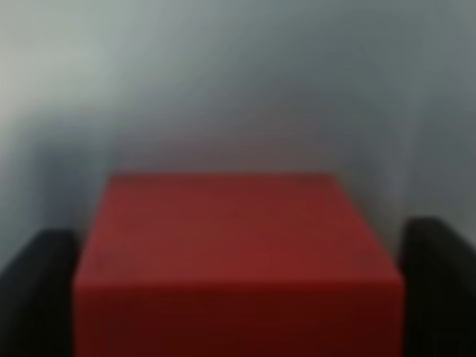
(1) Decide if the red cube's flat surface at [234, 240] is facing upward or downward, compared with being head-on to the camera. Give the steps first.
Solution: Normal (right, down, forward): [0.04, -0.90, -0.43]
Result: up
